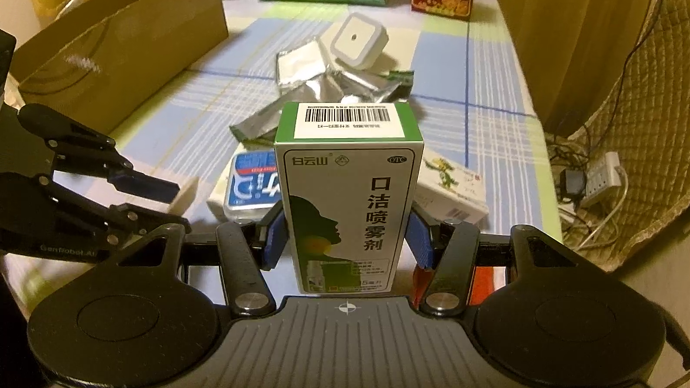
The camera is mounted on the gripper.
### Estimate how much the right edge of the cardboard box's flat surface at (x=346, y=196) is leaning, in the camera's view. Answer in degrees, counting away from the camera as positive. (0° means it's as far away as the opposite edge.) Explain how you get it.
Normal (right, down, forward): (0.02, 0.72, -0.69)
Result: 2

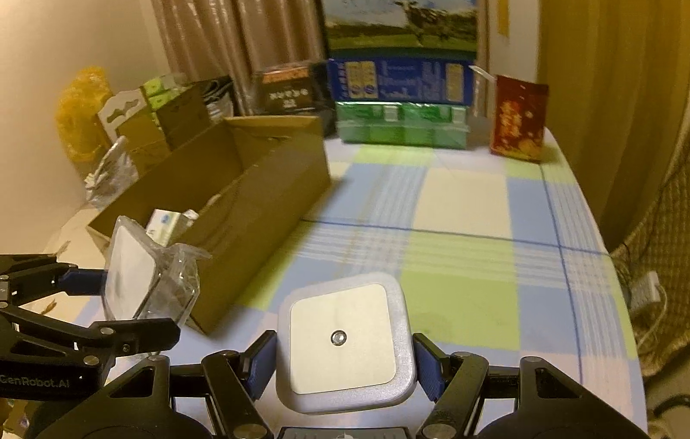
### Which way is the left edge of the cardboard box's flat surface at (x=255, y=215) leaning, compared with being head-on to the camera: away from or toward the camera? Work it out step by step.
Normal (right, down, forward): (0.90, 0.19, -0.40)
Result: Toward.

